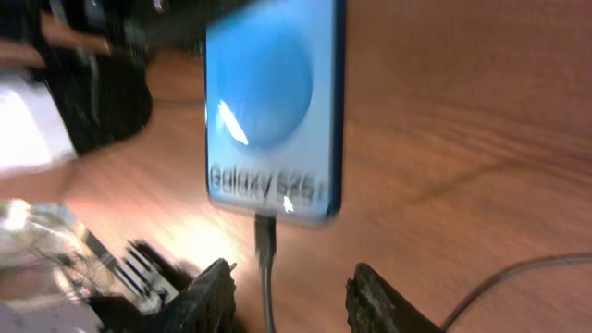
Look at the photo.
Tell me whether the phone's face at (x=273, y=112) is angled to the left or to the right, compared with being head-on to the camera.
To the left

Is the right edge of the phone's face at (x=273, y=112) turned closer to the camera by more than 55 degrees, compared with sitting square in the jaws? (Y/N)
N

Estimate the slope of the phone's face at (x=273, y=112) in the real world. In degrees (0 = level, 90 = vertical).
15 degrees

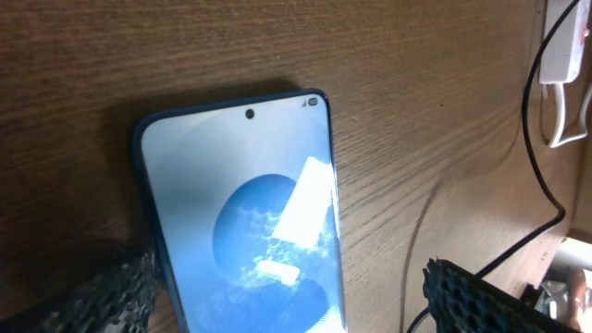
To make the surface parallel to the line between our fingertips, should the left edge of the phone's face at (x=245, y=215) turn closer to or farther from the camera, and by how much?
Turn it farther from the camera by 37 degrees

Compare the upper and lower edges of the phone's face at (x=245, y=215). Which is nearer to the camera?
The upper edge

